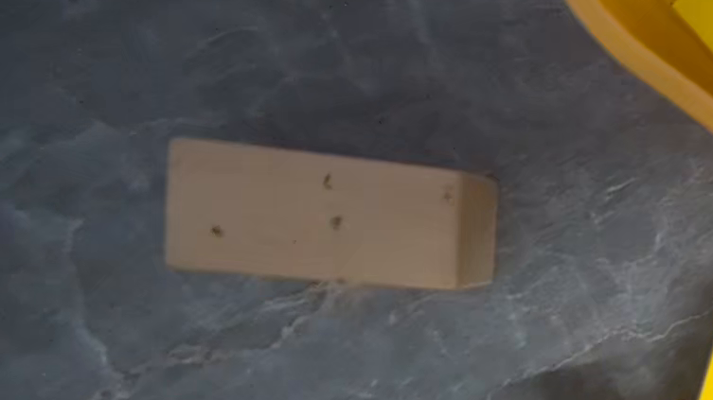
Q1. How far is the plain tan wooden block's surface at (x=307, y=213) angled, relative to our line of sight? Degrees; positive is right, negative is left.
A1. -28

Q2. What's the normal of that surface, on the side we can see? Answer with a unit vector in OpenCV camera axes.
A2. (-0.43, -0.02, -0.90)

